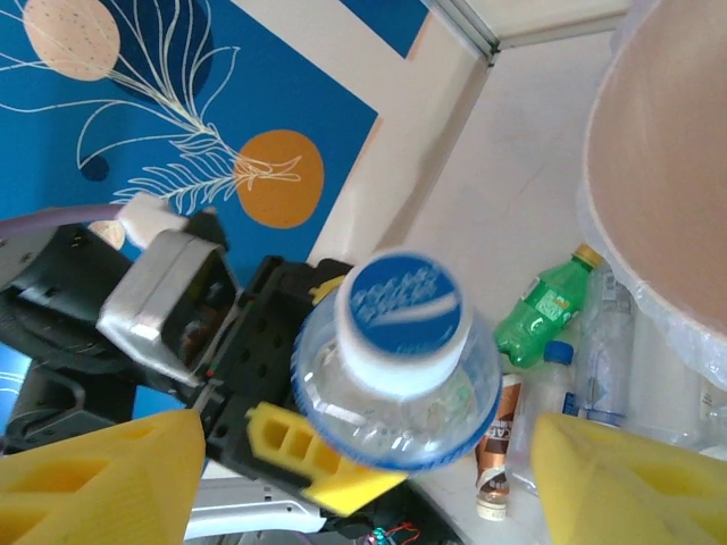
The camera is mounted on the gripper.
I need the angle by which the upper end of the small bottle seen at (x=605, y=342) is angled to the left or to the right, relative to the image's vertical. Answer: right by 4 deg
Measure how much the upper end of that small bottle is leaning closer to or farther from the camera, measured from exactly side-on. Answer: farther by 16 deg
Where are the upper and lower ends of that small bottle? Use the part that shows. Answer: (x=611, y=265) and (x=600, y=422)
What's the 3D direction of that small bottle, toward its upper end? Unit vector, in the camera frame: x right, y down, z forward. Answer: (0.24, -0.92, 0.32)
